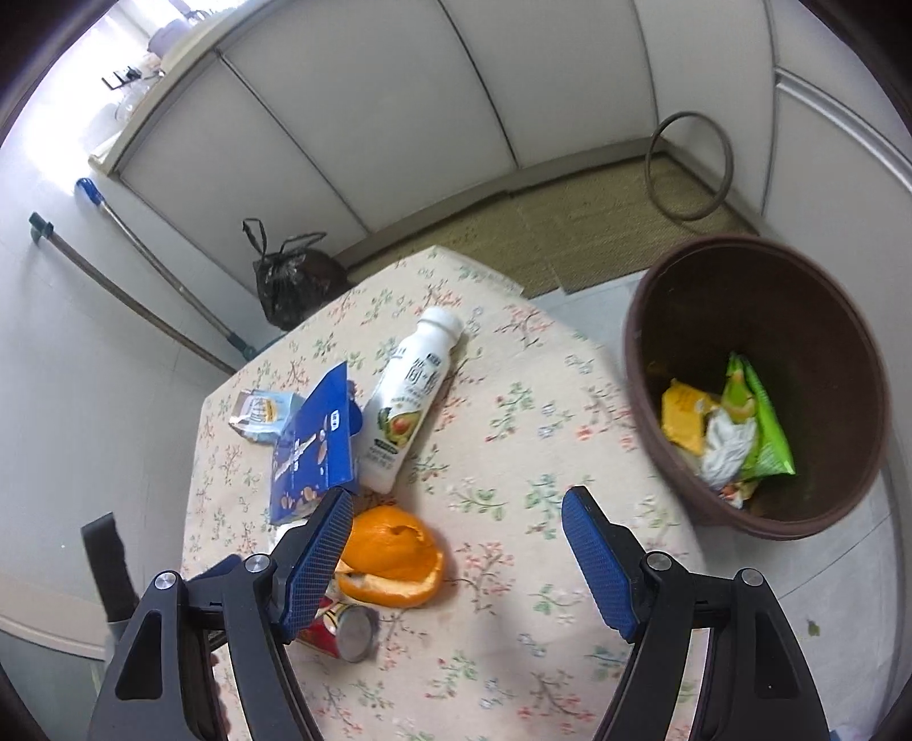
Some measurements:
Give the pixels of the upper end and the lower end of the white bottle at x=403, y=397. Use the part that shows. x=445, y=310 and x=363, y=486
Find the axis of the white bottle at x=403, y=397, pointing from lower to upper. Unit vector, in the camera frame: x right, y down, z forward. [0.38, -0.86, 0.35]
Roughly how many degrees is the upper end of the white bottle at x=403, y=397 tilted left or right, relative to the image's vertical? 25° right
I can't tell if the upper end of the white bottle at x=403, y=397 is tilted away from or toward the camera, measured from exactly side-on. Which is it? away
